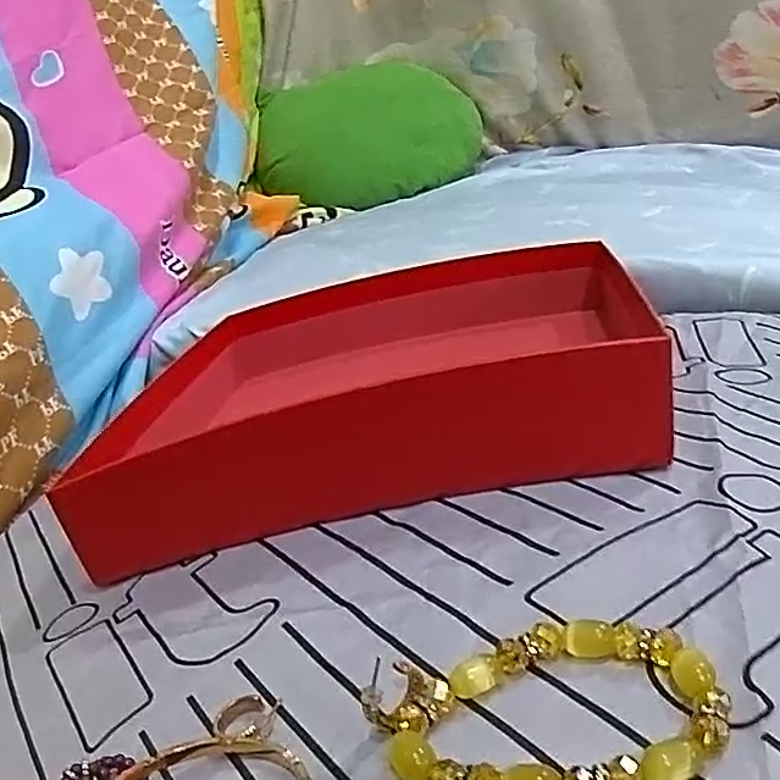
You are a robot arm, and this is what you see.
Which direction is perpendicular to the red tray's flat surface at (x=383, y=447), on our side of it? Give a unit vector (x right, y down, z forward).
x=-0.11, y=0.38, z=-0.92
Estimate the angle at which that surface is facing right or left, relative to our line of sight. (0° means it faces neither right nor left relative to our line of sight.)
7 degrees left
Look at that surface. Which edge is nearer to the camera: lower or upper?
The upper edge
